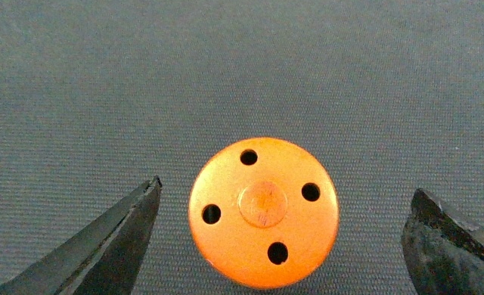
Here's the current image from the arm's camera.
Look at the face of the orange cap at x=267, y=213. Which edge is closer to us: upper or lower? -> lower
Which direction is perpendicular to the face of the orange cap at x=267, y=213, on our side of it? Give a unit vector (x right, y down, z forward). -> [-0.02, -0.44, -0.90]
